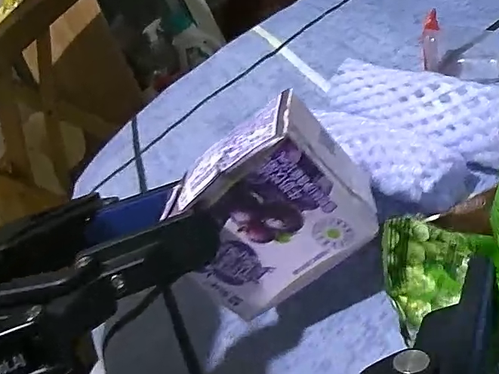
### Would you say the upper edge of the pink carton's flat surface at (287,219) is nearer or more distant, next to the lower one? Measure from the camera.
Nearer.

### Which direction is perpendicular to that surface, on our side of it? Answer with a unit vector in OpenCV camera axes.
x=-0.14, y=0.54, z=-0.83

